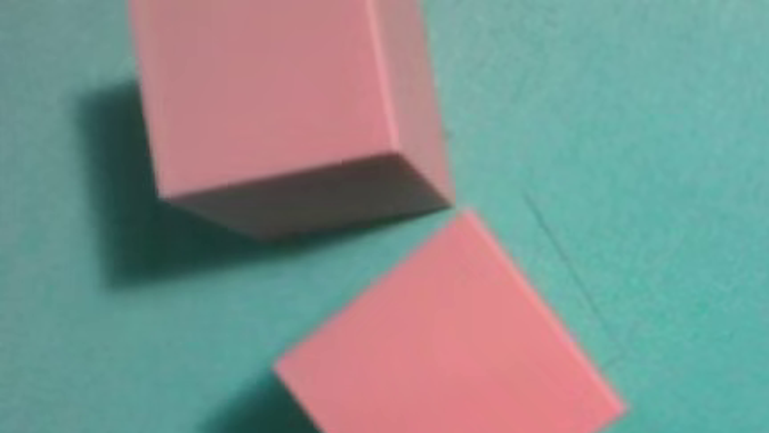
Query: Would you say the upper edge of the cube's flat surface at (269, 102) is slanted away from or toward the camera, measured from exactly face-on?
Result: away
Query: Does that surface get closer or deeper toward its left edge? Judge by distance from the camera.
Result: deeper
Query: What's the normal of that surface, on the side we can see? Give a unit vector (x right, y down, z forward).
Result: (-0.30, -0.14, -0.94)
